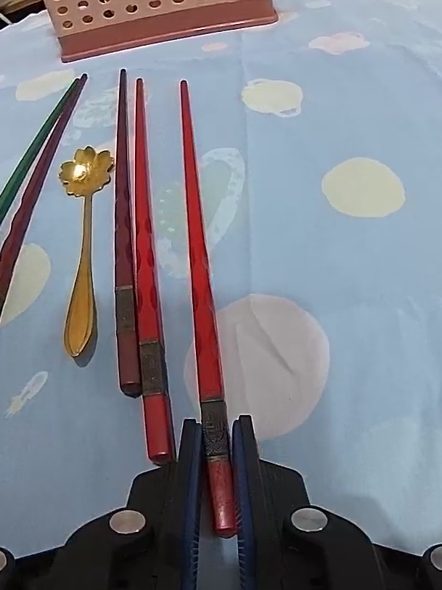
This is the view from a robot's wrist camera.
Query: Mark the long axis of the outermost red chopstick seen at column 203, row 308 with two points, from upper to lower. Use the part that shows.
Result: column 183, row 80 and column 226, row 537
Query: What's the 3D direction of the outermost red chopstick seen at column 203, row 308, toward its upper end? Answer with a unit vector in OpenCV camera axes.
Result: x=-0.10, y=-0.78, z=0.61
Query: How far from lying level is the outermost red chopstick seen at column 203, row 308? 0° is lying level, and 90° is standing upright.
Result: 1 degree
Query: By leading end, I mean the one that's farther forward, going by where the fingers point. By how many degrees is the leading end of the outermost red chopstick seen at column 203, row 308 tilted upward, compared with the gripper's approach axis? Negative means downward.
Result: 41
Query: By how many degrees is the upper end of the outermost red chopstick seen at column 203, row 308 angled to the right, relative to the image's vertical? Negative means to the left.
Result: -5
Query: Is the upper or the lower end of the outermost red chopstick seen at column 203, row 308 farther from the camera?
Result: The upper end
